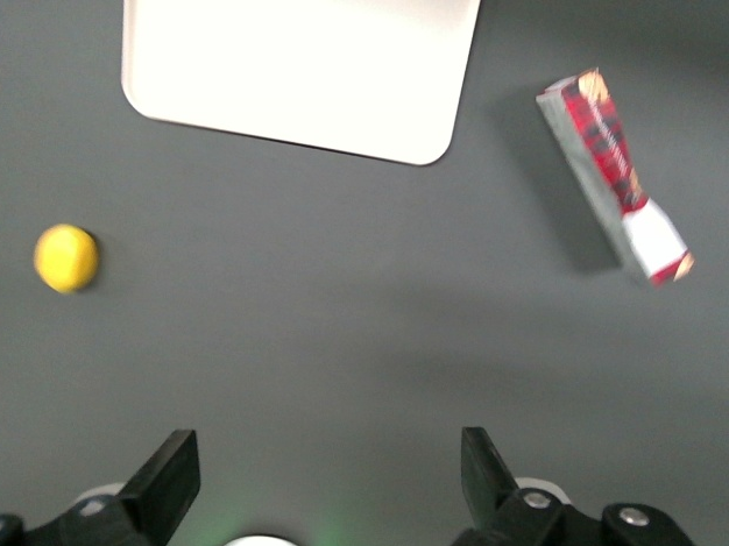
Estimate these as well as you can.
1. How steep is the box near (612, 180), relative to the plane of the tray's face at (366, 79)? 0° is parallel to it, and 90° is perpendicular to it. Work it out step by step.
Ends: upper (560, 78); lower (663, 283)
Axis, lower to upper (right, down, forward): x=-0.56, y=-0.80, z=-0.22
Other normal: x=-0.05, y=0.20, z=-0.98
Result: 4 degrees
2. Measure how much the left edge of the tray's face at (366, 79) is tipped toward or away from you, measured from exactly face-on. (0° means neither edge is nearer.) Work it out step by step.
Normal (right, down, forward): x=-0.05, y=0.20, z=-0.98
Result: 3 degrees away
